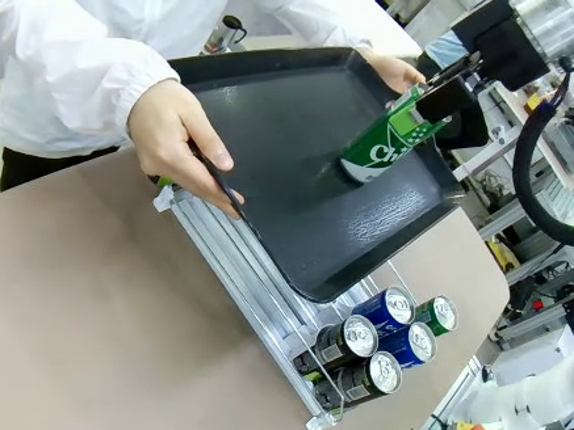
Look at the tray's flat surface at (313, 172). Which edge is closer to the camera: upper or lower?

The lower edge

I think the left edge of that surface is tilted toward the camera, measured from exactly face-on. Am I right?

Yes

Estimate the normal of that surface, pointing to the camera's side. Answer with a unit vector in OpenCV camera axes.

x=0.52, y=-0.49, z=-0.70

